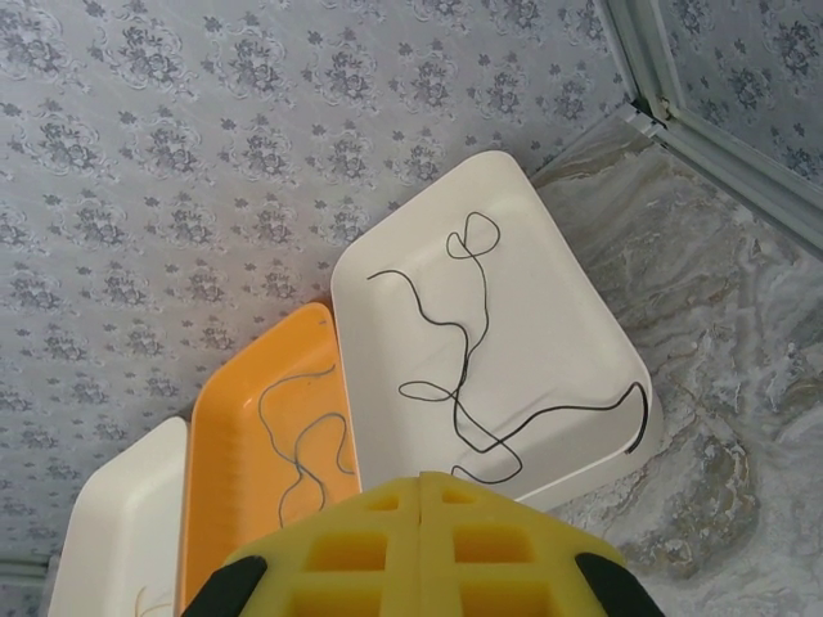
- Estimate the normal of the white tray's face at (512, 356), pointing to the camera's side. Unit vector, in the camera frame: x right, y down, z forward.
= [-0.56, -0.46, -0.69]
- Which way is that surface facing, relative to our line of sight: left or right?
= left
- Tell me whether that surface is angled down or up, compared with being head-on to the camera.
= up
